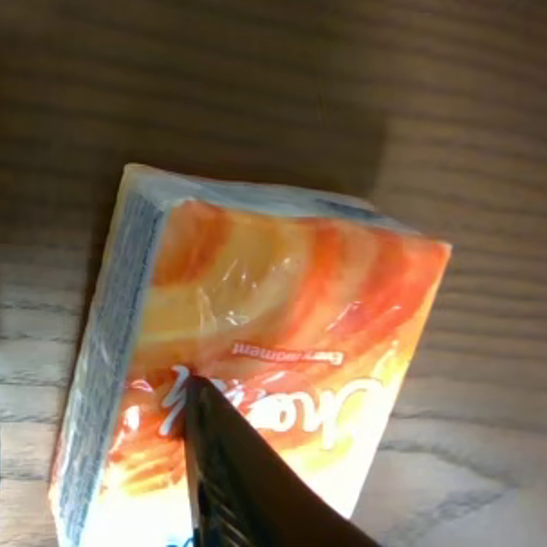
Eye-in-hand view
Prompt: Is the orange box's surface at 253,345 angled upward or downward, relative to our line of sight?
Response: downward

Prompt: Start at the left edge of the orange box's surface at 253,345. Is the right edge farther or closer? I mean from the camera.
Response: farther

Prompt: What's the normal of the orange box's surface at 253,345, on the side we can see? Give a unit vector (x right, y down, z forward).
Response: (0.49, 0.33, -0.81)

